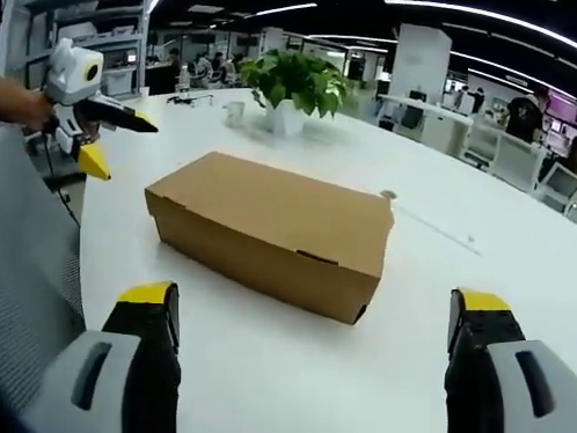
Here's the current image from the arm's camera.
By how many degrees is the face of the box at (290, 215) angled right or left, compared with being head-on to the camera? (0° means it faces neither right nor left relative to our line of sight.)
9° right

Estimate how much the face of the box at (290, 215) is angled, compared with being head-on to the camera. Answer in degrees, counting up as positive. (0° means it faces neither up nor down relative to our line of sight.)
54

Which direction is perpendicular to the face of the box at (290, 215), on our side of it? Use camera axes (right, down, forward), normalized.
(0.08, -0.81, -0.58)

